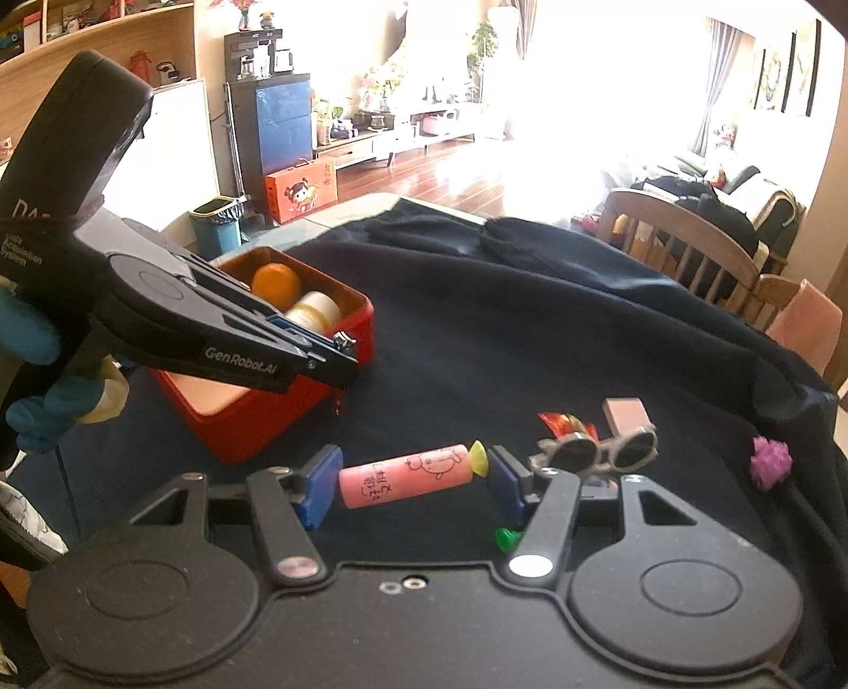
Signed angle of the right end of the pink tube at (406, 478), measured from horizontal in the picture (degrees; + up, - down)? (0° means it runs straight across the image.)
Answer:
13
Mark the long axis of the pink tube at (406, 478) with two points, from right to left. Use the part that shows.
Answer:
(471, 462) and (340, 491)
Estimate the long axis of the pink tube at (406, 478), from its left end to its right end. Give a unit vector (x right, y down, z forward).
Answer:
x=0.96, y=-0.17, z=0.23
